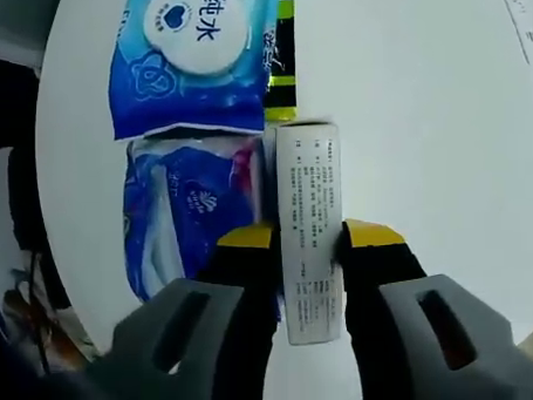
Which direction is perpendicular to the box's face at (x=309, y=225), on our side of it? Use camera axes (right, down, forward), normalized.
x=-0.05, y=-0.02, z=-1.00
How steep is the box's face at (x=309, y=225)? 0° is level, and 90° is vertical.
12°.
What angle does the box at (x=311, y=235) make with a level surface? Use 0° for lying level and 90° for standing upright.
11°.
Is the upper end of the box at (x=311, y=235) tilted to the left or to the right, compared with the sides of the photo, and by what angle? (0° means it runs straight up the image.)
To the left by 2°.
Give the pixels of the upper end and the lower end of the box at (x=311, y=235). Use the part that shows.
(x=306, y=123) and (x=316, y=343)
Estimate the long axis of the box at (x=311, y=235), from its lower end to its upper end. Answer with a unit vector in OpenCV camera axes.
x=-0.01, y=-1.00, z=0.00
